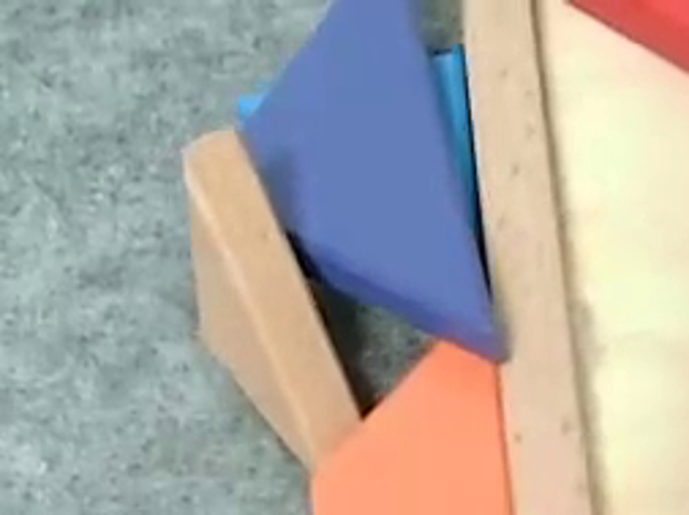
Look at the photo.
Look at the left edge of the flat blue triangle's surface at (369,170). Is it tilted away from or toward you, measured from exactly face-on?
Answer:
away from me
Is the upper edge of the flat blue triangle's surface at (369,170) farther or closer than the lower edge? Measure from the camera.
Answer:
farther
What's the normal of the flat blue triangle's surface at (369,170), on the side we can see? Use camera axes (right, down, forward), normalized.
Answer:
x=-0.30, y=-0.52, z=-0.80
